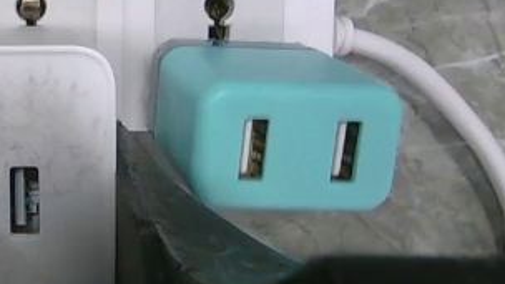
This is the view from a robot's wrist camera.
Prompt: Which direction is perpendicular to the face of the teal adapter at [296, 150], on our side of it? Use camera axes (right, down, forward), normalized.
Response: (0.31, 0.27, -0.91)

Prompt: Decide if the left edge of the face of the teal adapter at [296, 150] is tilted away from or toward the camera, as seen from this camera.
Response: toward

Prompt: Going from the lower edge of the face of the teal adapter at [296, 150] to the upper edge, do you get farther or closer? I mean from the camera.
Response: closer

